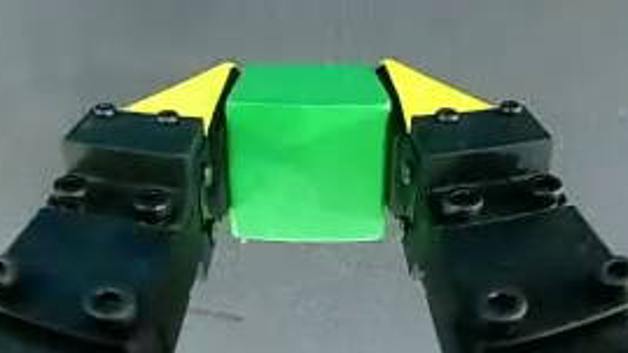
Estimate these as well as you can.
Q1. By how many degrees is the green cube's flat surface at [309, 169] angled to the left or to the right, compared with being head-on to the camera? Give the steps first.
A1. Normal (right, down, forward): [-0.03, 0.44, -0.90]
Result: 3 degrees left

